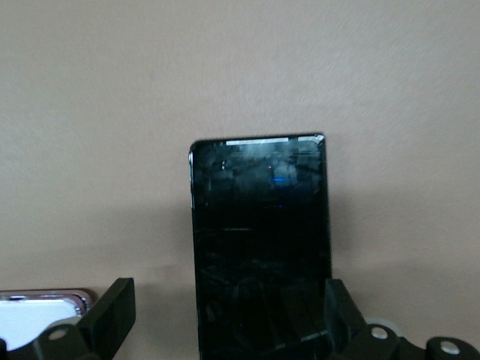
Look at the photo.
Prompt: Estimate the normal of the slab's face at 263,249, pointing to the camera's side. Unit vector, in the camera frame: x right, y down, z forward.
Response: (-0.11, 0.06, -0.99)

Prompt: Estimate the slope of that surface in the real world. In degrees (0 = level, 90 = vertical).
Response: 1 degree

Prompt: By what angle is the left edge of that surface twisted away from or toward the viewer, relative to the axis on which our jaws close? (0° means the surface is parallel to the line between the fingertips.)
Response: 4 degrees away

